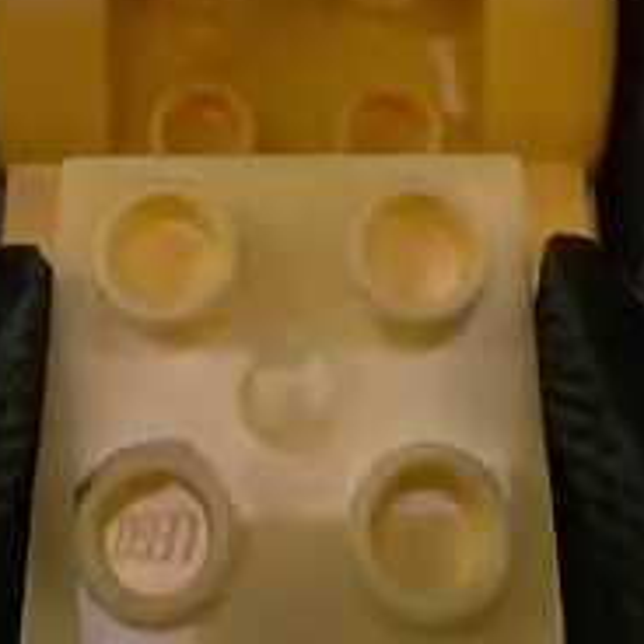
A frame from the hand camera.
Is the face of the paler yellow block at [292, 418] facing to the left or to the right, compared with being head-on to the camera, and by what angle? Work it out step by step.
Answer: Normal (right, down, forward): [0.00, -0.17, -0.99]
Result: Left by 1°
